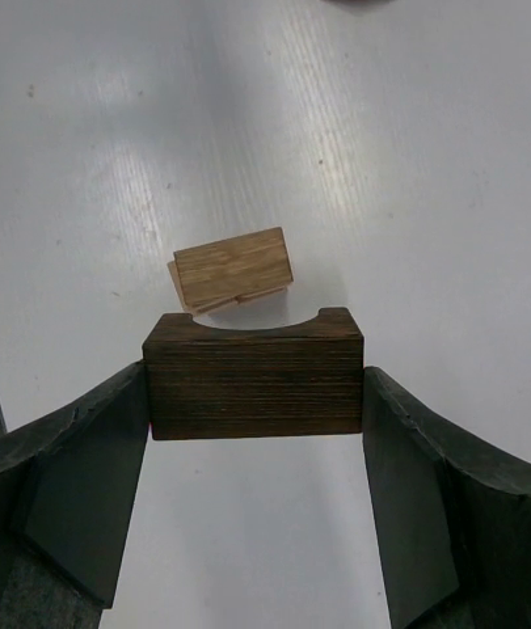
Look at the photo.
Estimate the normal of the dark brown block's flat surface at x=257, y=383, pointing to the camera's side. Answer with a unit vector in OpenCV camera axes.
(-0.01, 0.20, -0.98)

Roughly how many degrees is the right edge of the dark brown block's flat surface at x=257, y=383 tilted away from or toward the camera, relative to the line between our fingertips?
1 degree away

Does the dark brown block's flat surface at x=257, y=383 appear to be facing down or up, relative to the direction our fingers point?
Up

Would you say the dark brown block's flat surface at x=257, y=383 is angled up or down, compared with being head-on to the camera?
Down

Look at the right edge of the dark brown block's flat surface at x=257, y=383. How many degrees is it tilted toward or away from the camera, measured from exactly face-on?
1 degree toward

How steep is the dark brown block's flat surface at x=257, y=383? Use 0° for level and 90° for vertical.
10 degrees

